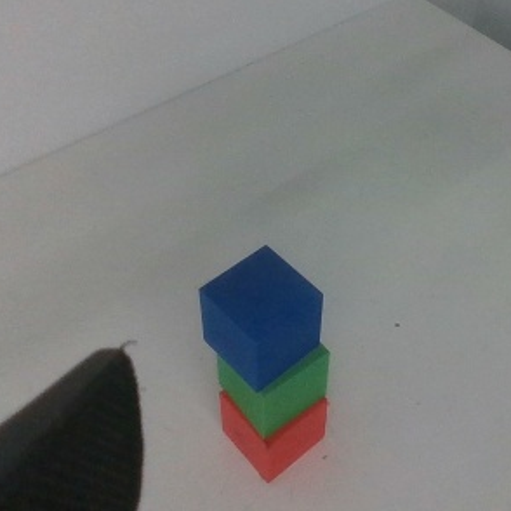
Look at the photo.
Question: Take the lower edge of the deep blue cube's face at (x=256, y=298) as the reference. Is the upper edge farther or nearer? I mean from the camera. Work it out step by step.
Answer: Normal (right, down, forward): (-0.04, -0.63, -0.77)
Result: farther

